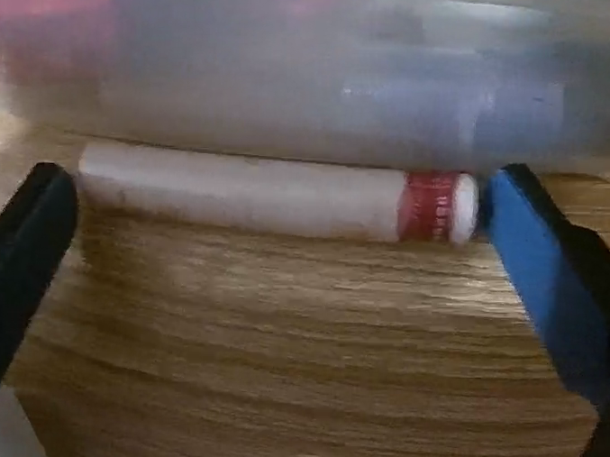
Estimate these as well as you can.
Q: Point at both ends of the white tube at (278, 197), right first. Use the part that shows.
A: (480, 213) and (77, 166)
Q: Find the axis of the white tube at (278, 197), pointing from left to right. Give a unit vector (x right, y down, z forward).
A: [0.99, 0.11, -0.08]
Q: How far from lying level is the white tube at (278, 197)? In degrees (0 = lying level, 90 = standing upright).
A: 2°
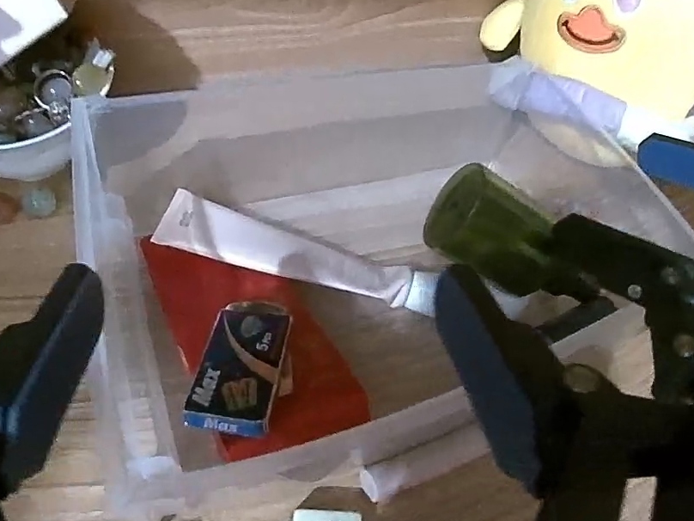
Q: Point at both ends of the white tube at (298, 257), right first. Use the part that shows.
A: (437, 299) and (161, 210)
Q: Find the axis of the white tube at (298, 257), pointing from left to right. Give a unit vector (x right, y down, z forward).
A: [0.95, 0.30, 0.00]
